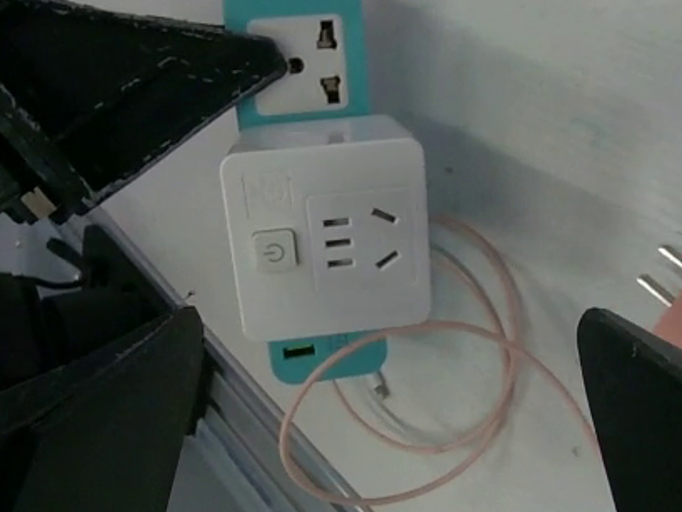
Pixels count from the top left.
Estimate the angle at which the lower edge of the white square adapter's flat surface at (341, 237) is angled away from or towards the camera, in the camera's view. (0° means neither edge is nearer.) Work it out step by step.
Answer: Normal (right, down, forward): [0.05, 0.23, -0.97]
Result: Away by 12 degrees.
